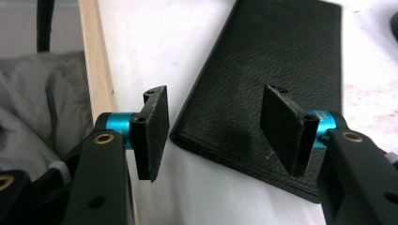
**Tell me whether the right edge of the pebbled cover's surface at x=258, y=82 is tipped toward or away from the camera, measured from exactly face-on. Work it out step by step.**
Normal (right, down, forward): x=0.14, y=-0.47, z=-0.87
Result: Away from the camera.

